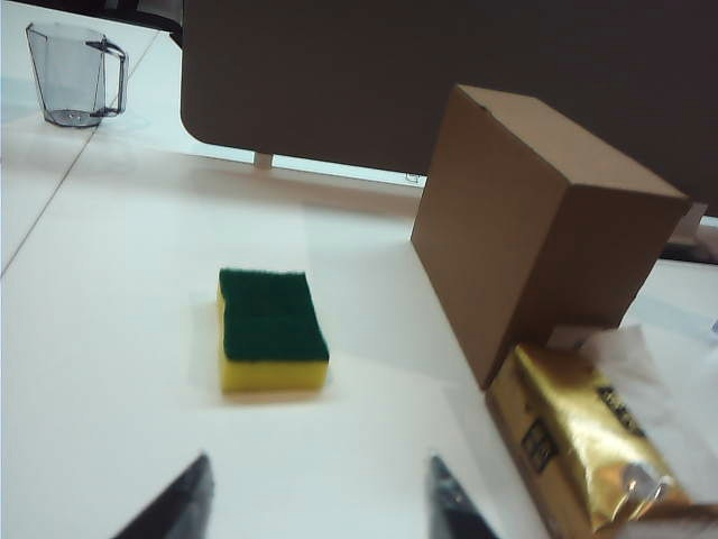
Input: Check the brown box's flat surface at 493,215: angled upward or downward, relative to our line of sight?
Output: Upward
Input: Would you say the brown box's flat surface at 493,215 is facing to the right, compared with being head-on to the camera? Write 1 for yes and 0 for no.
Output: 0
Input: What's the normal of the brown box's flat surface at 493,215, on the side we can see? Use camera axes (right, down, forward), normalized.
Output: (-0.97, -0.07, -0.23)
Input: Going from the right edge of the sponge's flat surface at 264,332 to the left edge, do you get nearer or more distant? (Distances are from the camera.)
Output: Nearer
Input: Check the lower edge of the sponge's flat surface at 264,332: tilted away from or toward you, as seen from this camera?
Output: Toward me
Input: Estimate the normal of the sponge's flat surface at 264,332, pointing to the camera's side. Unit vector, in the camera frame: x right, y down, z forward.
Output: (0.24, -0.82, -0.52)
